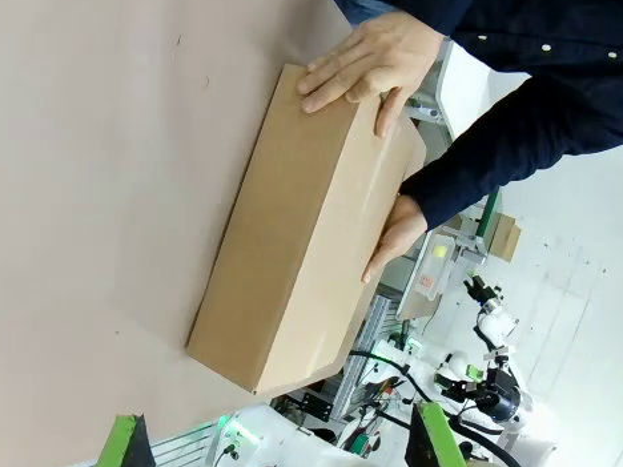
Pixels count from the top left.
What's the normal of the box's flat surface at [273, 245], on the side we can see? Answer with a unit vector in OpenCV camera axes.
[-0.40, -0.09, -0.91]
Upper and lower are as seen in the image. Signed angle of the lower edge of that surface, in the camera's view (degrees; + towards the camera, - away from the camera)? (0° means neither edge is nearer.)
4
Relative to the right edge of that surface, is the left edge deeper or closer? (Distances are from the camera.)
deeper
